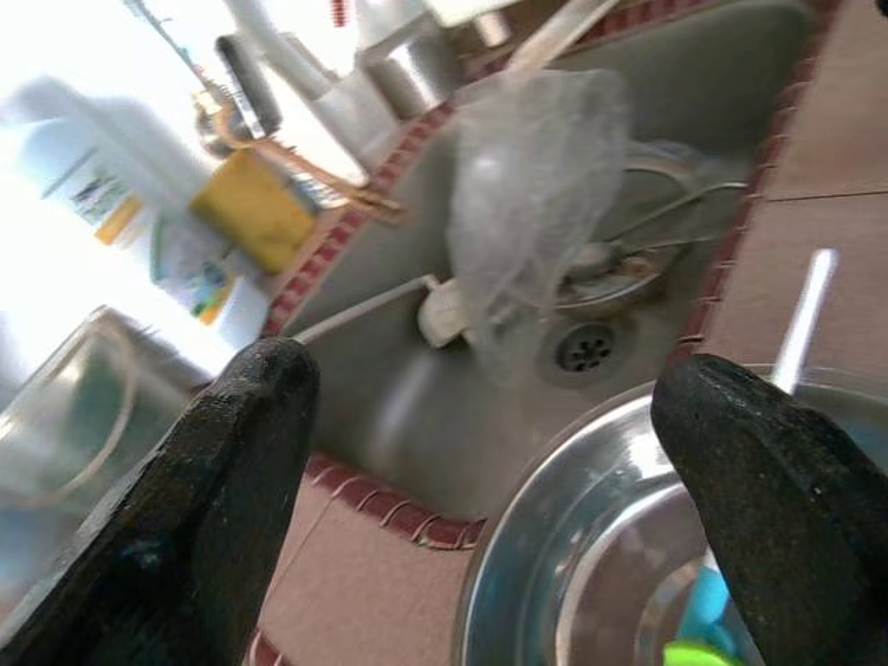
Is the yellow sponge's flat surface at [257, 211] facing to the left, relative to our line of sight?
No.

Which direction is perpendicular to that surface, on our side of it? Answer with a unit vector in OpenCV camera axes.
(0.62, 0.03, -0.78)

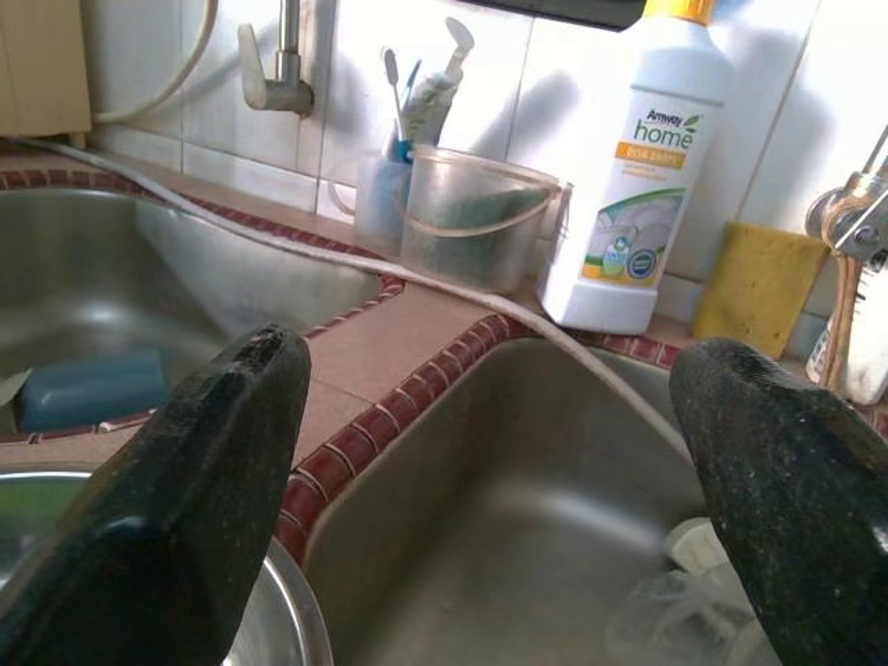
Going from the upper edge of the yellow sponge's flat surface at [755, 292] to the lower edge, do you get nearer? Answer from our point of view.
No.

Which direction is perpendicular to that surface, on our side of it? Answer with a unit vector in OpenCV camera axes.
(-0.36, 0.24, -0.90)

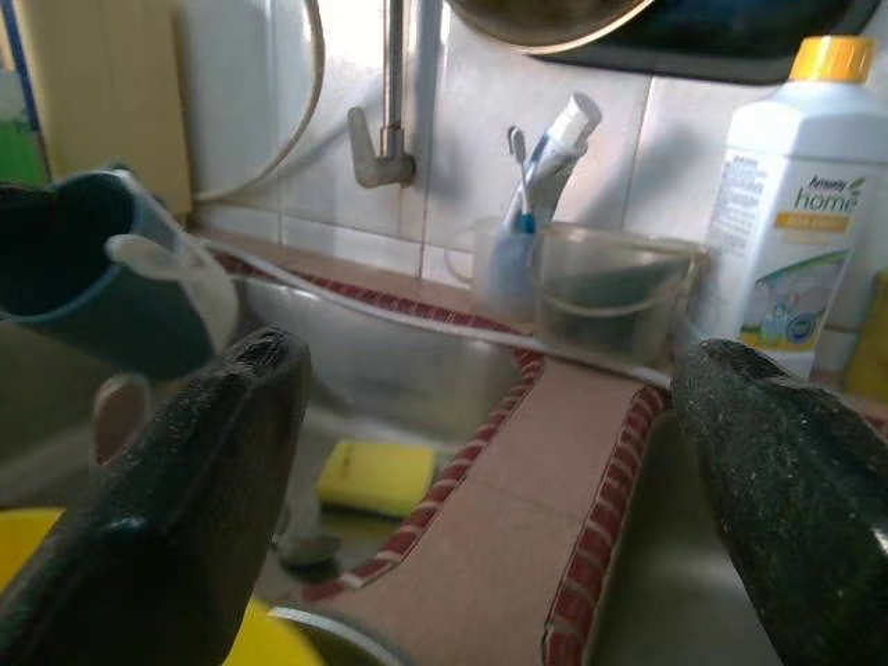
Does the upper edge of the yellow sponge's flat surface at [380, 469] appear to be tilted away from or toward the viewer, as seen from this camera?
Away.

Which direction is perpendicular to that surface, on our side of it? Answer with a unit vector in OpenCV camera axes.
(0.02, -0.85, -0.53)

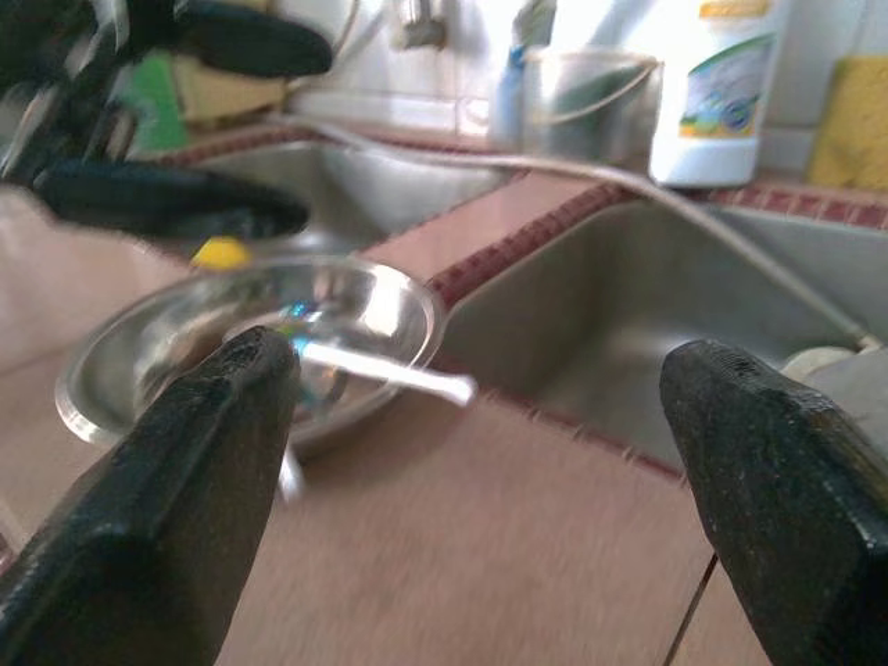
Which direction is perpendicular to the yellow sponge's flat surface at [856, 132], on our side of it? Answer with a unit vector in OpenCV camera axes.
(-0.62, 0.37, -0.69)

